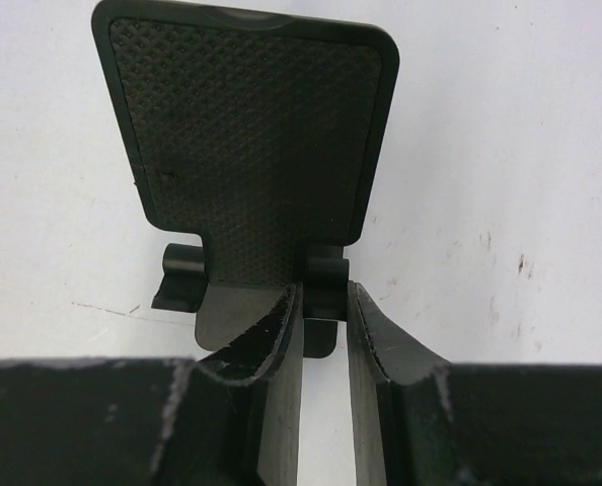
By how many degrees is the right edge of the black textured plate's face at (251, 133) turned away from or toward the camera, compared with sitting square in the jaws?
1 degree toward
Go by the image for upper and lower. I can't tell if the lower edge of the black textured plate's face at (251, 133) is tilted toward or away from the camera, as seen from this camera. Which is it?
away
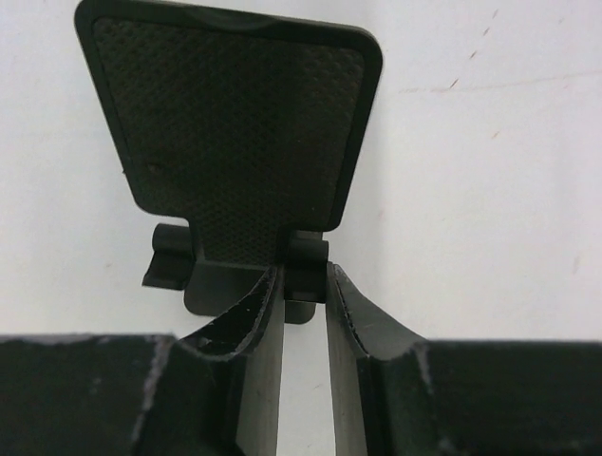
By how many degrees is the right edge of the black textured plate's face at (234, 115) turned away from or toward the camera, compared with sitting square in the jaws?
2 degrees toward
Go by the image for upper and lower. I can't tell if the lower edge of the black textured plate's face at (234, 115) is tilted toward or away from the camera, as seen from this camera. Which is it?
away
